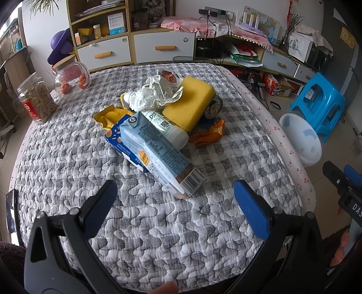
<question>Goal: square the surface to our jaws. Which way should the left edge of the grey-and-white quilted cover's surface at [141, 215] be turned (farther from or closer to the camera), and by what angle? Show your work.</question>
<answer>Normal (right, down, forward): x=0.06, y=-0.57, z=-0.82
Line between the fingertips: x=1.00, y=0.01, z=0.05
Result: Turn it 1° farther from the camera</answer>
